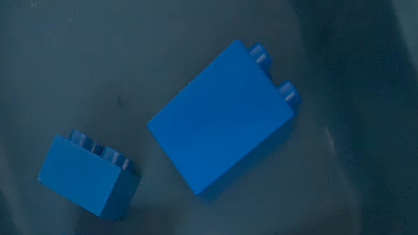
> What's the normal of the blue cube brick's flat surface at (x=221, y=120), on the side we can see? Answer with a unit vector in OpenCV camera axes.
[-0.13, -0.24, -0.96]
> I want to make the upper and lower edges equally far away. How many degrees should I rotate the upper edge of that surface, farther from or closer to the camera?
Turn it 14° closer to the camera.
